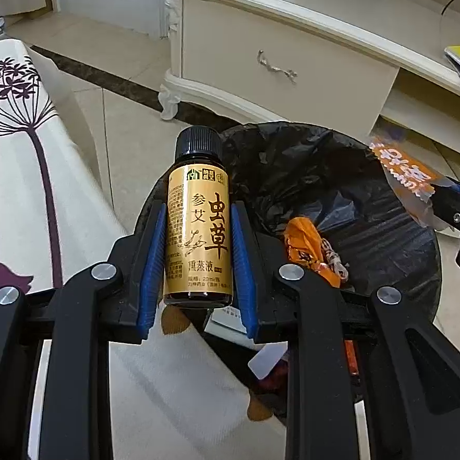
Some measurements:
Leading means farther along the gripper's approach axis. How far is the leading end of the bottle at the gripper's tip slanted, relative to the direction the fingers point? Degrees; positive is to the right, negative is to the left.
-2

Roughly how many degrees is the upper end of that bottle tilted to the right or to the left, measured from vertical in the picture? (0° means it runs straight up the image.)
2° to the left.

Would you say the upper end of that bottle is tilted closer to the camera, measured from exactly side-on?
No.

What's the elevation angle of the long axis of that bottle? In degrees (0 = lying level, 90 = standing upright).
4°.

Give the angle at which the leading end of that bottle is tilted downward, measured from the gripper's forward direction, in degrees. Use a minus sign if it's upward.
-34

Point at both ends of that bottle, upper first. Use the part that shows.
<195, 125> and <200, 308>

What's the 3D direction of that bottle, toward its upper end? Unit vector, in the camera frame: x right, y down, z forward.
[-0.08, -0.92, 0.39]

